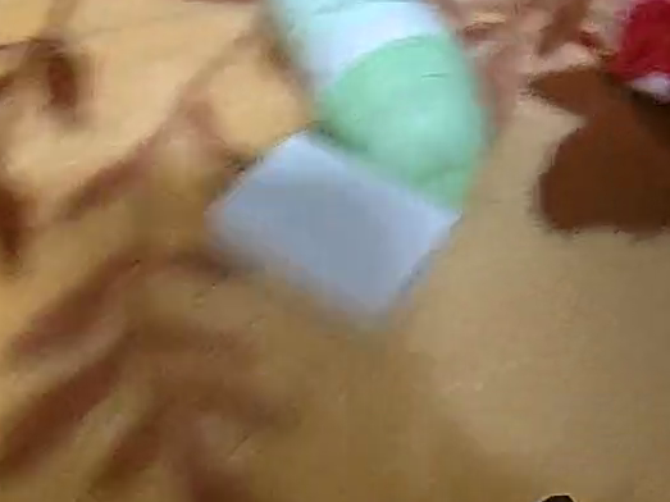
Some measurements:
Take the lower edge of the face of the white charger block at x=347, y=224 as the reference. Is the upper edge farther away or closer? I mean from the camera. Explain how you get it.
Normal (right, down, forward): x=0.06, y=-0.61, z=-0.79
Result: Farther away.
